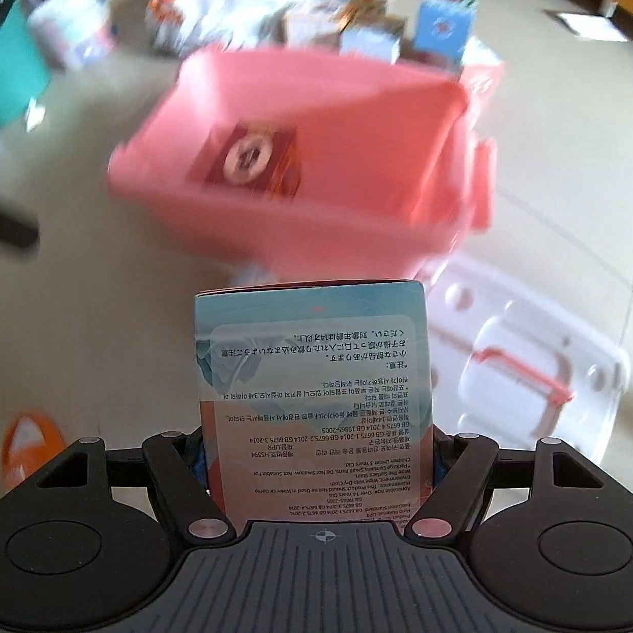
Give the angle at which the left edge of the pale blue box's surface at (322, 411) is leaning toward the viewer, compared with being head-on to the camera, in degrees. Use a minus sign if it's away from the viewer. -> -1
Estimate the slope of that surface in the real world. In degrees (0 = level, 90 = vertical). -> 15 degrees.
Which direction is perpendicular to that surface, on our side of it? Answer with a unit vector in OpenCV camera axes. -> (-0.04, -0.09, -1.00)
